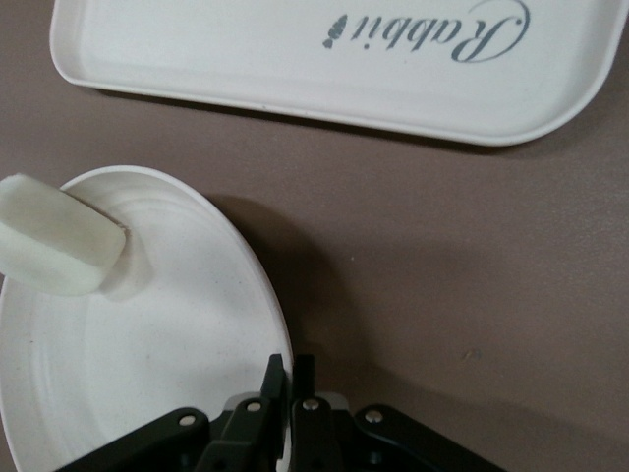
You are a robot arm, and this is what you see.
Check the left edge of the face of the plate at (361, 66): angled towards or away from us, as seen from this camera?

away

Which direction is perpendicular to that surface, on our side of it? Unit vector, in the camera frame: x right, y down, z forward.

(-0.38, -0.04, -0.92)

